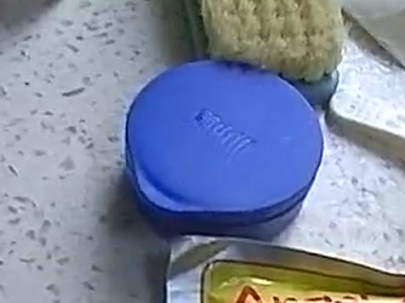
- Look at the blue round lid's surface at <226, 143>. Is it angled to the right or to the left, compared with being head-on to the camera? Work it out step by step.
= Normal (right, down, forward): (0.09, -0.58, -0.81)
Result: Right
